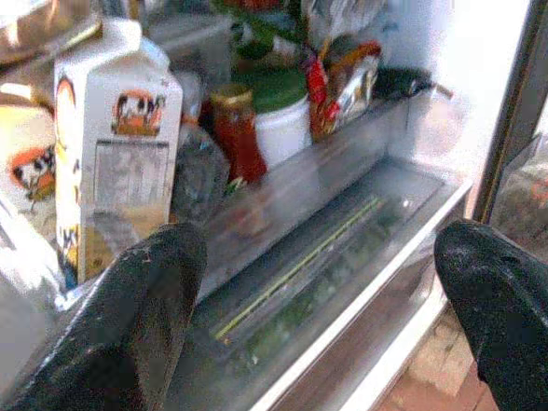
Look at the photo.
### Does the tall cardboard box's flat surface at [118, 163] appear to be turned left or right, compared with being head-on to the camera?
right

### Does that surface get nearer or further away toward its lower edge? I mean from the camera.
further away

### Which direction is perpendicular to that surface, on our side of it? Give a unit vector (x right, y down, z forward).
x=0.61, y=0.37, z=-0.70

